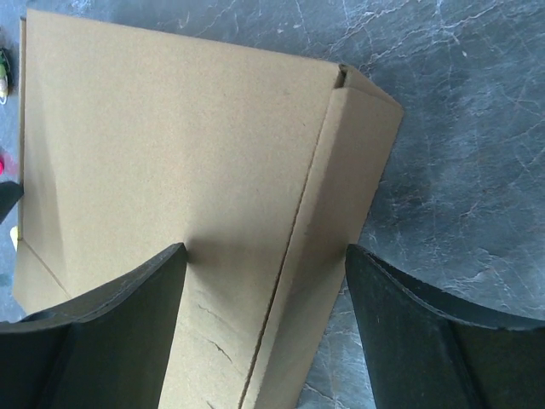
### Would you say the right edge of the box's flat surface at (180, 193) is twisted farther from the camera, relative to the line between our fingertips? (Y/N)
N

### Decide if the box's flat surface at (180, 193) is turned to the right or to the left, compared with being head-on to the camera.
To the left

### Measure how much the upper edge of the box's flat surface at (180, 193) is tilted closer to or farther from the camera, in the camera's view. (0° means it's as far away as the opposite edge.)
7° closer to the camera

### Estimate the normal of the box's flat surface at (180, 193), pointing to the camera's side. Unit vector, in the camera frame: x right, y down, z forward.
(-0.60, 0.10, -0.80)

